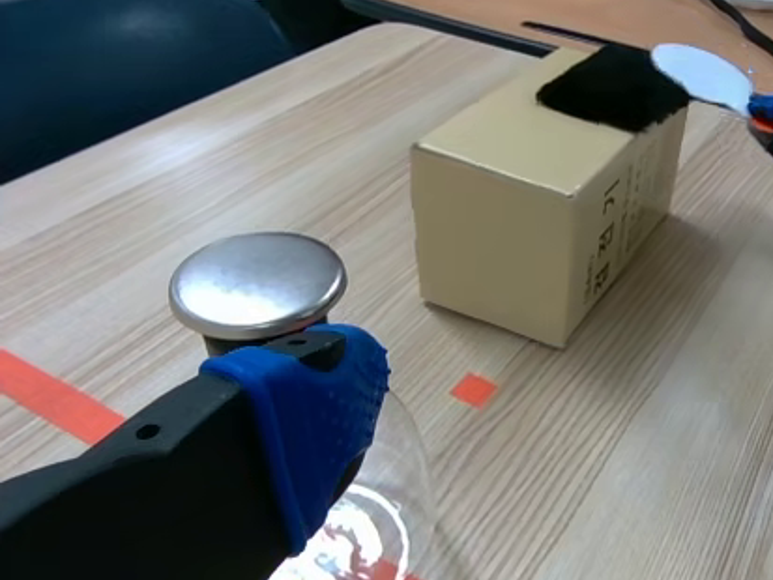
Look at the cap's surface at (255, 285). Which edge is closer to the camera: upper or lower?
Lower

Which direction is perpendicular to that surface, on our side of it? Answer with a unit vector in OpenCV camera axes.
[-0.05, -0.78, -0.63]

